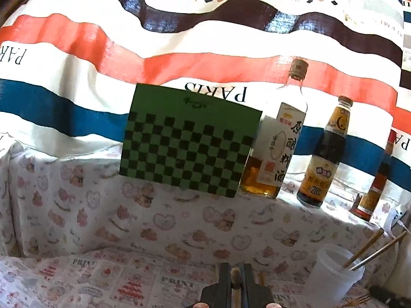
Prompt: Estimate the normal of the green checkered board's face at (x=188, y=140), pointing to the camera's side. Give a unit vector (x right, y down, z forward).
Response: x=0.02, y=0.18, z=-0.98

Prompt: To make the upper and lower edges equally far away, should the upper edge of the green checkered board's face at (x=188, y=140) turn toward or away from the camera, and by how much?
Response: turn it 6° away from the camera

